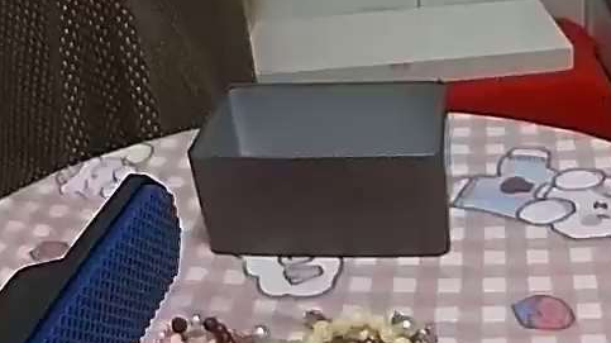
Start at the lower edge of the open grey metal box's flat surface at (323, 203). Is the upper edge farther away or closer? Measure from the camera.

Closer

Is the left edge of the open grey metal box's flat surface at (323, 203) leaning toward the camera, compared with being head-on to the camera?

No

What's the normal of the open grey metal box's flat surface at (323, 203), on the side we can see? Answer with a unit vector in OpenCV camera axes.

(-0.17, 0.52, -0.84)

